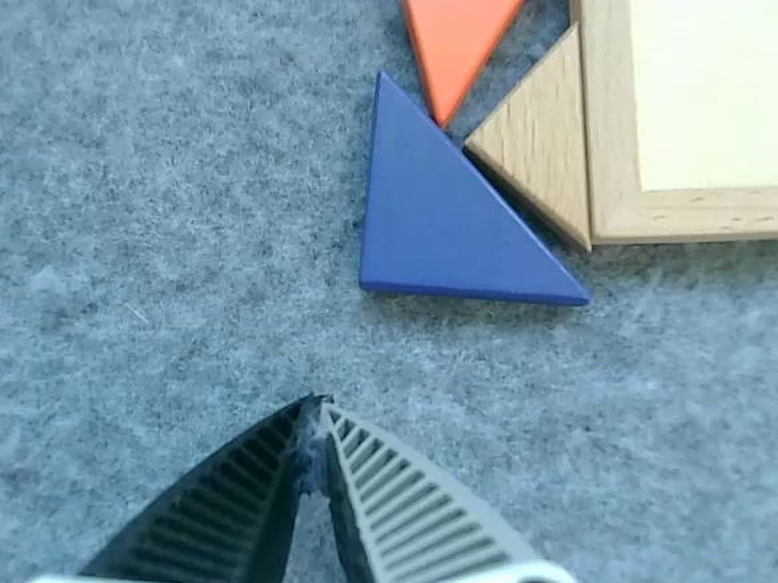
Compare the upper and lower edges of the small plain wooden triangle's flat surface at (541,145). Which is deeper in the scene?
Upper
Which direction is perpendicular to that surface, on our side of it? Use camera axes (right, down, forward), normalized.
x=0.02, y=-0.11, z=-0.99
